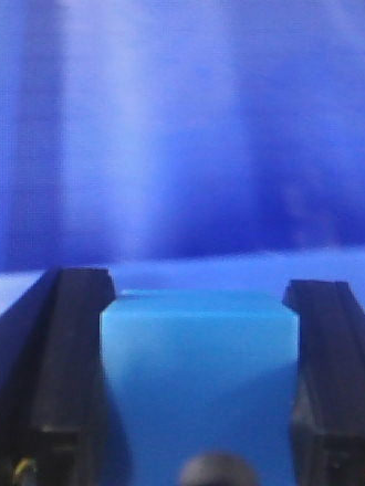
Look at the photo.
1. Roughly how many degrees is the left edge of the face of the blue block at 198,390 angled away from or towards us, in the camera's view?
3 degrees towards
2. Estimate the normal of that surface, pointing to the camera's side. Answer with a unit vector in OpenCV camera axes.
(0.02, 0.03, -1.00)
